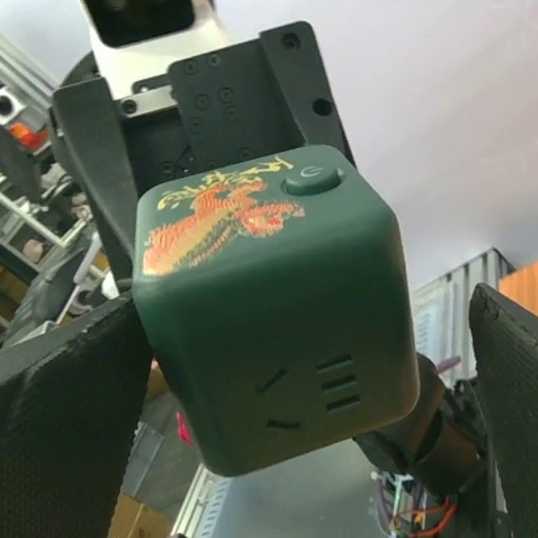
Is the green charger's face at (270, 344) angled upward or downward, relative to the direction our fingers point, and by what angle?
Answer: 23° up
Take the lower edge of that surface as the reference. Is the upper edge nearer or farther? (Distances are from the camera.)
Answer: Nearer
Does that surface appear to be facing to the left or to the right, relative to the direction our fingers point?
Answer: Right
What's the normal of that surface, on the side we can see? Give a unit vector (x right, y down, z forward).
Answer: (0.14, 0.52, -0.85)
